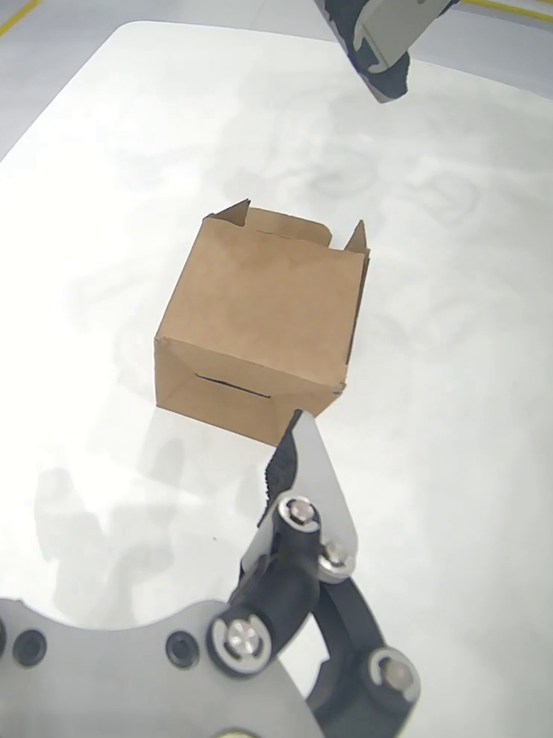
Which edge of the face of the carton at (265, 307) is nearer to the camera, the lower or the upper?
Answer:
The lower edge.
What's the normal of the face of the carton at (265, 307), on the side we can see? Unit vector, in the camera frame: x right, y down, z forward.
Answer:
(0.26, -0.47, -0.84)
